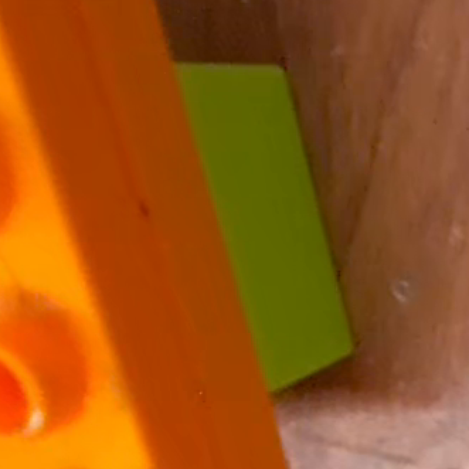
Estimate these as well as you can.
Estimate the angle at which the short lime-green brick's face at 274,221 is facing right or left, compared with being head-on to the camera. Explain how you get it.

Normal (right, down, forward): (0.73, -0.12, -0.67)
Result: Right by 49°

